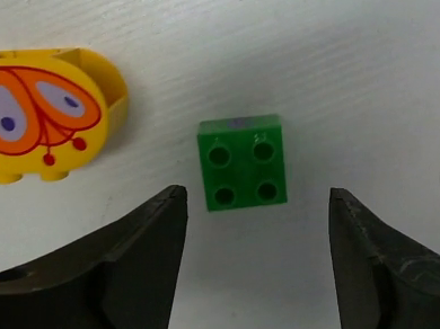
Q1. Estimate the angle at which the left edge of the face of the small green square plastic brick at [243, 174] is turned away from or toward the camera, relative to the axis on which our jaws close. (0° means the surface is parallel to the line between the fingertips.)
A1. 8° toward the camera

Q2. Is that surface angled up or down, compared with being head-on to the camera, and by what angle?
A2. 20° down

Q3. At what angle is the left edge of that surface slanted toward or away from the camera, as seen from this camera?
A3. 4° toward the camera

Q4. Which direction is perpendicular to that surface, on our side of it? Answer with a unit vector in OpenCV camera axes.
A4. (0.02, 0.32, -0.95)

